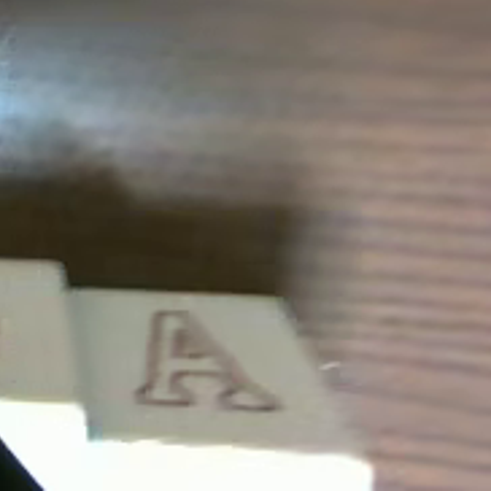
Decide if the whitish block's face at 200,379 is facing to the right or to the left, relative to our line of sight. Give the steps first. Normal (right, down, forward): [0.16, -0.83, -0.54]
Result: To the right
